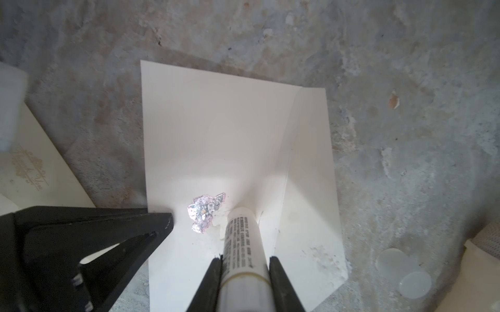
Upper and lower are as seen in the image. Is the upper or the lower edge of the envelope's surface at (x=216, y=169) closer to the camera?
The upper edge
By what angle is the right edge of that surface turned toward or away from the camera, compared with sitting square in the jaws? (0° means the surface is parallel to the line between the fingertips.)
2° toward the camera
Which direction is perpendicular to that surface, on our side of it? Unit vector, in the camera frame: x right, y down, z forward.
(0.02, 0.16, -0.99)
